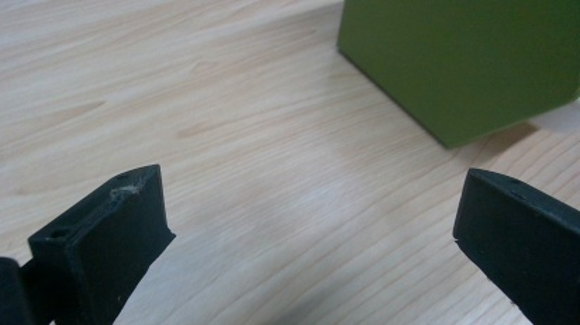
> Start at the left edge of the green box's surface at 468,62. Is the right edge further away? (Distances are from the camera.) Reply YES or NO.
NO
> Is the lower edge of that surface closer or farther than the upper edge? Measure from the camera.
farther
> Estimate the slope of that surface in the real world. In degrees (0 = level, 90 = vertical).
89°
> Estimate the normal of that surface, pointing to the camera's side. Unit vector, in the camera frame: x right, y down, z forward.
x=-0.86, y=0.39, z=-0.34
